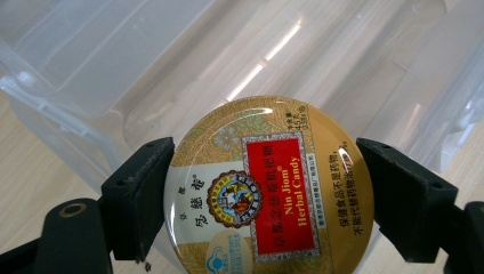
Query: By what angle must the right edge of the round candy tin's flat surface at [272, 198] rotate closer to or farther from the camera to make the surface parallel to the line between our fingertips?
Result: 0 deg
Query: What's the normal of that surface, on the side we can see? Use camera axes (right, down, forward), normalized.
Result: (0.01, -0.18, -0.98)
